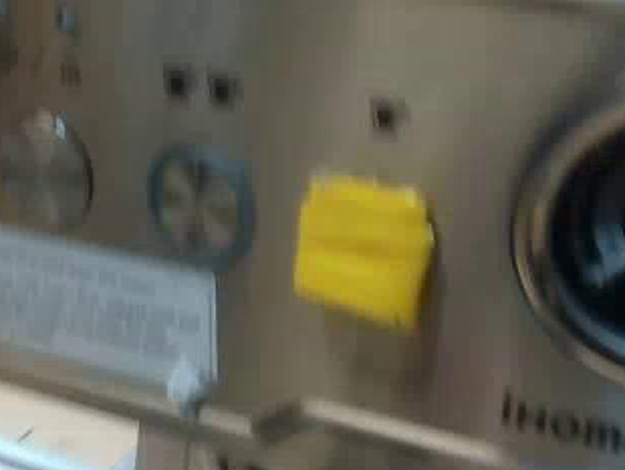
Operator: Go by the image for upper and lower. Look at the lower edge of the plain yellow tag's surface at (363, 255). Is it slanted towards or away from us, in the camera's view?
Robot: away
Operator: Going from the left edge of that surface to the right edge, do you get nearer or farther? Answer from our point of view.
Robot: nearer
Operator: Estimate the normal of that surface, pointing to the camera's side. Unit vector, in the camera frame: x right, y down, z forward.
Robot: [-0.38, 0.26, -0.89]
